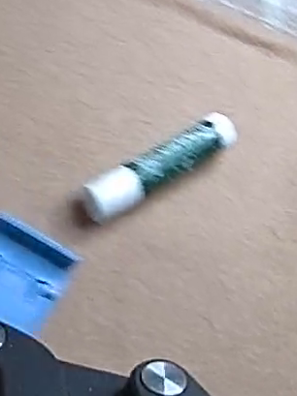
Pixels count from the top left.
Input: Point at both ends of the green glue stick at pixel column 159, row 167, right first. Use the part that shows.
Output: column 232, row 122 and column 84, row 209
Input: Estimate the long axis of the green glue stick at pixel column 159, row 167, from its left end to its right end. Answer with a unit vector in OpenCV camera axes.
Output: (0.79, -0.43, 0.44)
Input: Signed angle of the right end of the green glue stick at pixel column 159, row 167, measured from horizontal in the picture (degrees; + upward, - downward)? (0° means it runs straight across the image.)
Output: 31
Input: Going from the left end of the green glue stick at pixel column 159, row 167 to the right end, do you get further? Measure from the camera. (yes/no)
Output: Yes
